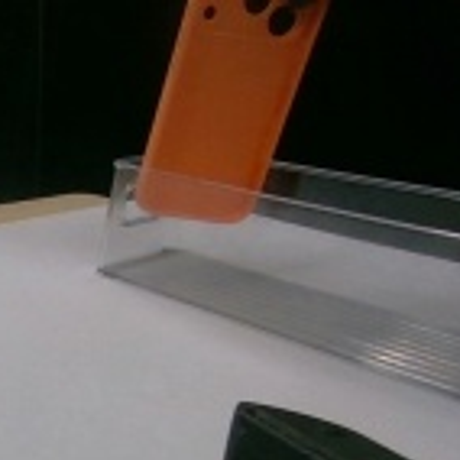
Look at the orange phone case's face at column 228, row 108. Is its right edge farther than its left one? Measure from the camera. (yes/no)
yes

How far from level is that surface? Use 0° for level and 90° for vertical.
82°

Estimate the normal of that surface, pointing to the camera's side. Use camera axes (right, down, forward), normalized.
x=0.16, y=0.14, z=-0.98

